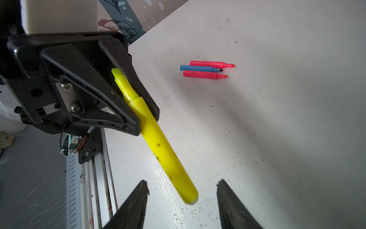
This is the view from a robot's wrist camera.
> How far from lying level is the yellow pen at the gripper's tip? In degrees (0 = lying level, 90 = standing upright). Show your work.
Ends: lower [193, 203]; upper [114, 67]
Axis, upper to lower (right, down, forward): (0.53, 0.85, 0.00)
Up: (-0.31, -0.41, -0.86)
Result: 31°
